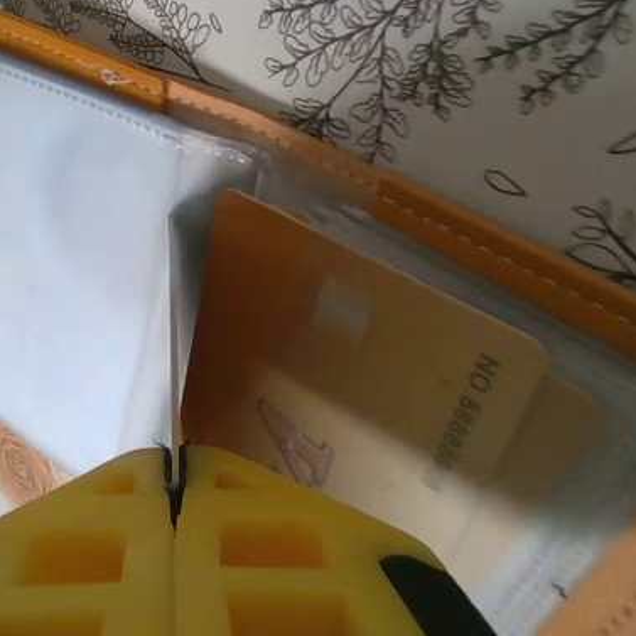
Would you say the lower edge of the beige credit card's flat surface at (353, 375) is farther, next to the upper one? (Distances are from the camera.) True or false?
True
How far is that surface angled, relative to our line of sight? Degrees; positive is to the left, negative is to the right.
26
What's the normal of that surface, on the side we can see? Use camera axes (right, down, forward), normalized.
(-0.43, 0.35, -0.83)
